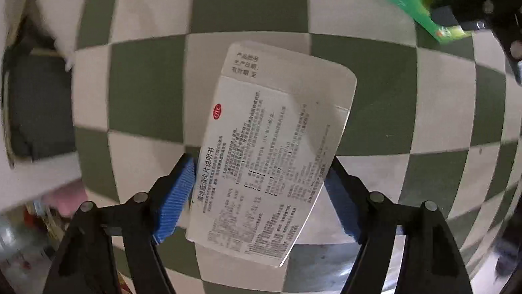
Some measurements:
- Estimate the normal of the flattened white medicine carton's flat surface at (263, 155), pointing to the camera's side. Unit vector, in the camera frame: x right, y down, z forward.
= (-0.13, 0.23, -0.97)
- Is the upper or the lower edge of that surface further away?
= lower
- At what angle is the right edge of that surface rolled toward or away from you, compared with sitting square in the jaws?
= 9° toward
